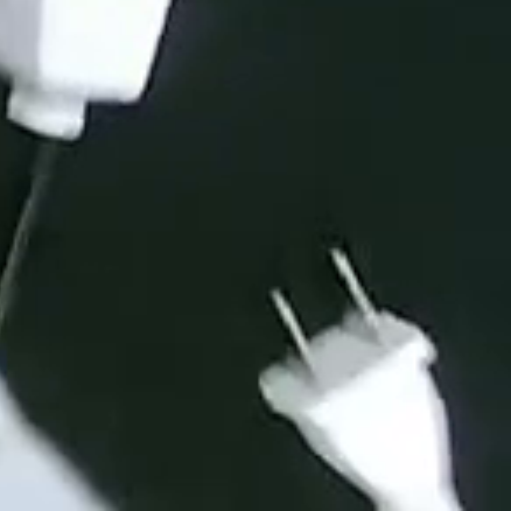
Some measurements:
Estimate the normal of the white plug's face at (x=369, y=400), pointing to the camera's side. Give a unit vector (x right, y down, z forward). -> x=0.55, y=0.10, z=-0.83
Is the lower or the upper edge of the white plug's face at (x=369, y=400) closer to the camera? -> the upper edge
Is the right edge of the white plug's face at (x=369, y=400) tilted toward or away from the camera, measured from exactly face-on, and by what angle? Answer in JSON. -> {"direction": "away", "degrees": 36}
